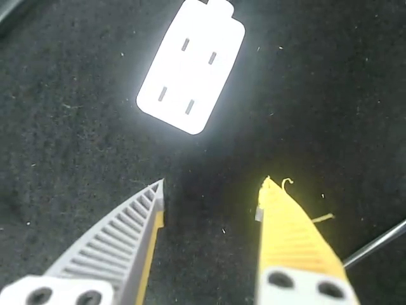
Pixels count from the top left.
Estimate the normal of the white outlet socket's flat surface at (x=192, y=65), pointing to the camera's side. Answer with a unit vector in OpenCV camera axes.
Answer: (0.07, 0.09, -0.99)
